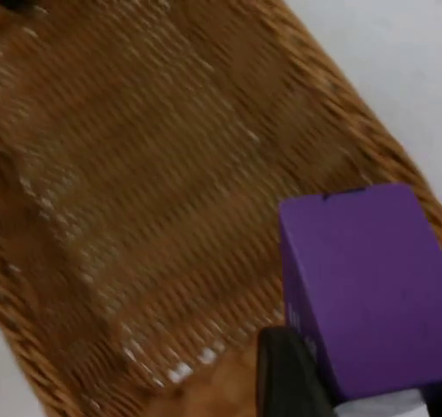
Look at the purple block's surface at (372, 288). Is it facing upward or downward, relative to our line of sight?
Upward.
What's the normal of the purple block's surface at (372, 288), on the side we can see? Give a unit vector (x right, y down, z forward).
[0.02, -0.52, -0.86]
